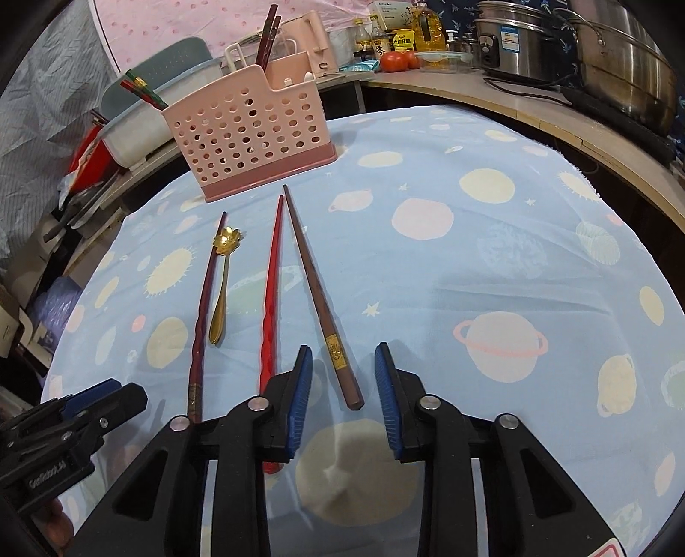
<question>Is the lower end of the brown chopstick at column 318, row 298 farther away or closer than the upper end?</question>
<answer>Closer</answer>
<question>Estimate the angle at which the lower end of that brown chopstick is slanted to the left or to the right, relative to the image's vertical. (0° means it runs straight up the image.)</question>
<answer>18° right</answer>
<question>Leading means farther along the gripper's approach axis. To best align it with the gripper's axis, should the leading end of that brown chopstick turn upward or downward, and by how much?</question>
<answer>Turn it 31° down</answer>
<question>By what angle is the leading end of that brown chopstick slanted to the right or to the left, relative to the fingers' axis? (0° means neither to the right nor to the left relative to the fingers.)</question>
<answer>20° left</answer>
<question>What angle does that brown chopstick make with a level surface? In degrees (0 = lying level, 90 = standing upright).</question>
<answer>1°</answer>
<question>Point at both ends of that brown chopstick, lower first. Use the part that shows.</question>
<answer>column 357, row 410 and column 284, row 184</answer>
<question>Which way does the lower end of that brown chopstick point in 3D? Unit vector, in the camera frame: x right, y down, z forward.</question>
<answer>x=0.29, y=0.66, z=-0.70</answer>
